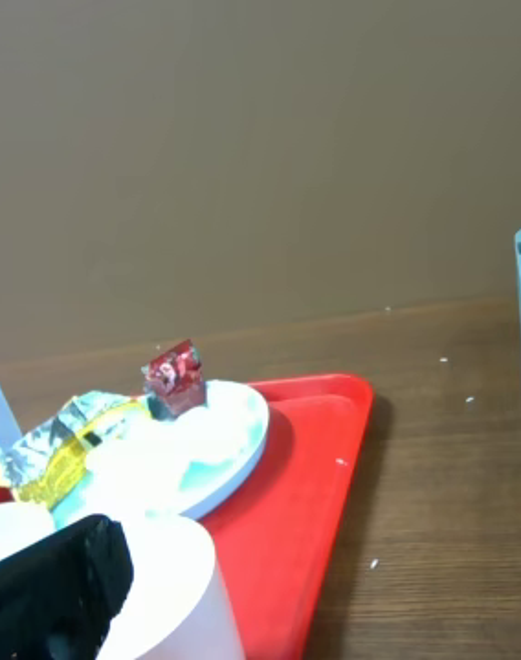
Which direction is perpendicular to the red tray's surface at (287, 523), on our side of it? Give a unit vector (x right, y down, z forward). [-0.29, -0.88, -0.38]
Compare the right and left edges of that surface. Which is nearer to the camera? the right edge
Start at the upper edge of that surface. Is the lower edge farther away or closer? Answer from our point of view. closer
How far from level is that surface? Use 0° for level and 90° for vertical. 0 degrees
